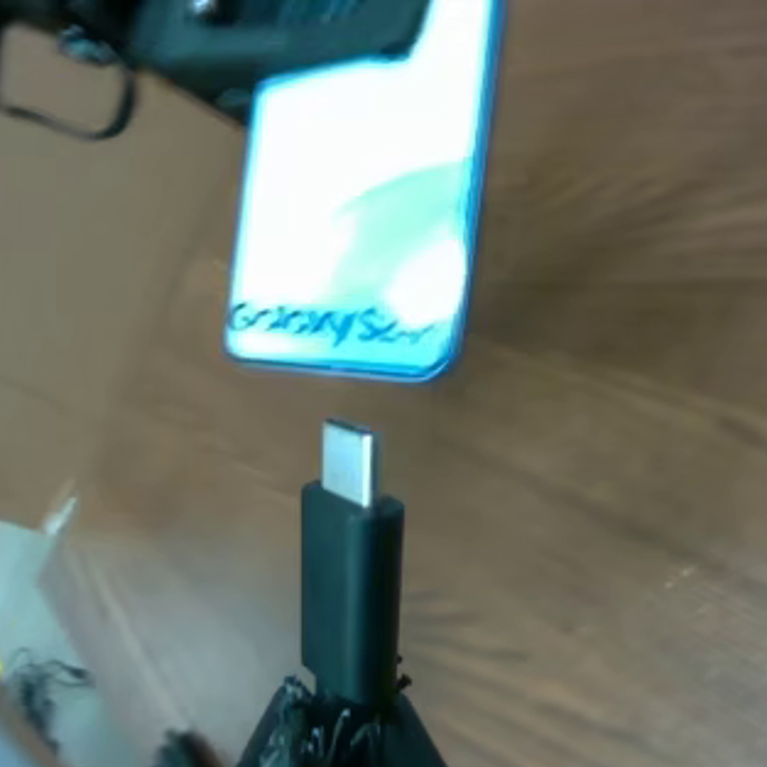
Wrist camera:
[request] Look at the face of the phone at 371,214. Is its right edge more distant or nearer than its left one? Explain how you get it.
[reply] Normal (right, down, forward): x=-0.51, y=-0.11, z=-0.86
Result: nearer
